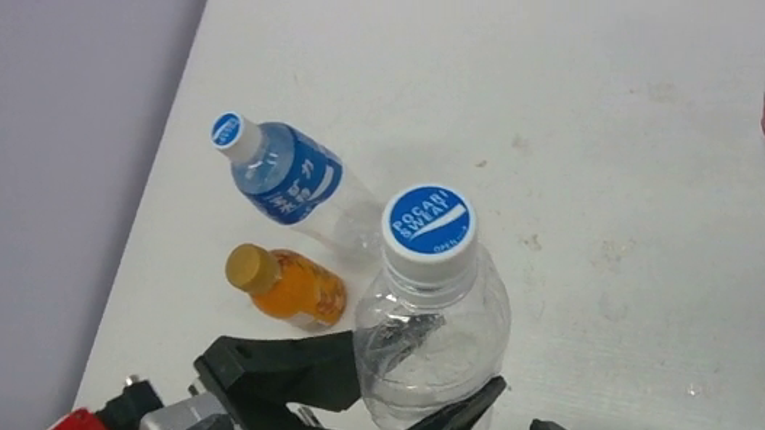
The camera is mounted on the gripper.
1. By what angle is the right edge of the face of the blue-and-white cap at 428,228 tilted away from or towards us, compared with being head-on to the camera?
1 deg towards us.
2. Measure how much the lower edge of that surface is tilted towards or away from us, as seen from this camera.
31 deg towards us.
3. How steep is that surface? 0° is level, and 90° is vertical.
24 deg.
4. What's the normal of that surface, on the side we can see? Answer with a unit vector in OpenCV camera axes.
(-0.08, -0.53, -0.84)
